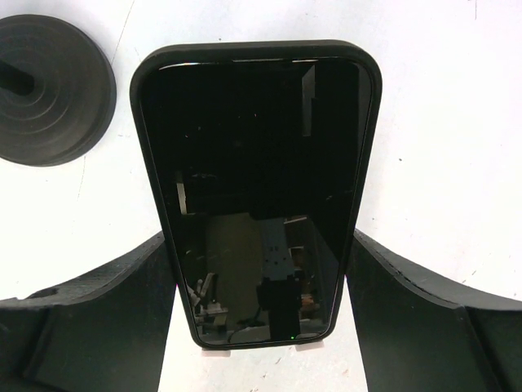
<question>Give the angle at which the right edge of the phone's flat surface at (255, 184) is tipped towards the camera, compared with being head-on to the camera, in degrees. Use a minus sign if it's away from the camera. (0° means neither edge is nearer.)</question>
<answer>-3</answer>
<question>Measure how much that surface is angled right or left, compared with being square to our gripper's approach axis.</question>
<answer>5 degrees right</answer>
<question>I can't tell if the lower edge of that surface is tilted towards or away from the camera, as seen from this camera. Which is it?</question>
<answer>away</answer>
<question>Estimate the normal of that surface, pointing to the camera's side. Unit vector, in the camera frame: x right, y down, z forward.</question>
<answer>[0.06, 0.54, -0.84]</answer>
